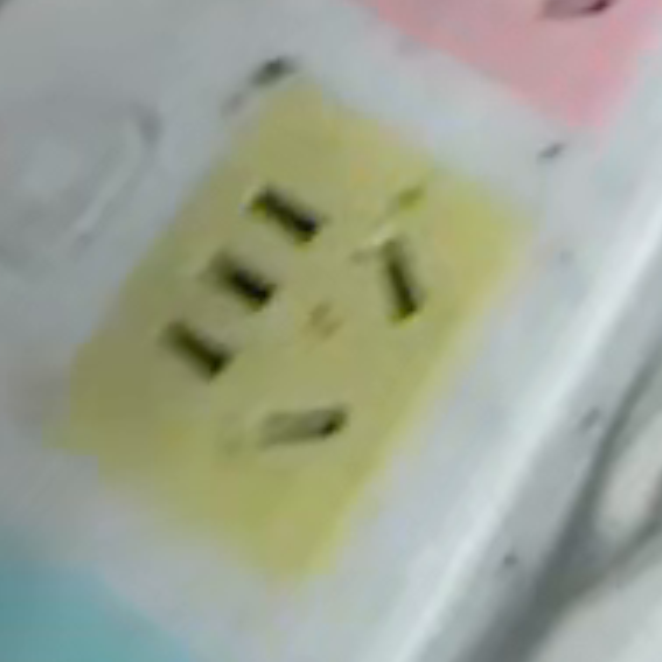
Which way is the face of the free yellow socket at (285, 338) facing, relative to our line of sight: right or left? Left
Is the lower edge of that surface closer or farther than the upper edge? Closer
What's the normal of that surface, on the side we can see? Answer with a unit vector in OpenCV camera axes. [-0.23, -0.27, -0.93]
